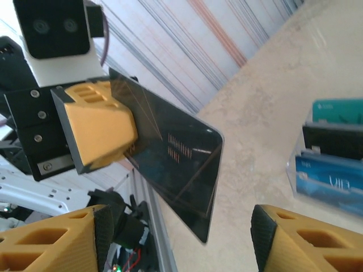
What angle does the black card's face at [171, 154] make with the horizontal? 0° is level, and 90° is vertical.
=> 53°
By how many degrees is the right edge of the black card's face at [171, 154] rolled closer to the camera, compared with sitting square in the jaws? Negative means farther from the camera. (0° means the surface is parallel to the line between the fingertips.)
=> 51
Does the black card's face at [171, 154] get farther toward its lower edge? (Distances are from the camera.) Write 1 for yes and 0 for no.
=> 1
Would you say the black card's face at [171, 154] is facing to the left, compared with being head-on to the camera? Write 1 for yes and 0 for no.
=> 1
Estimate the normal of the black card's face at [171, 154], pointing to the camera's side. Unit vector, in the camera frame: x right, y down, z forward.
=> (-0.78, 0.29, -0.56)
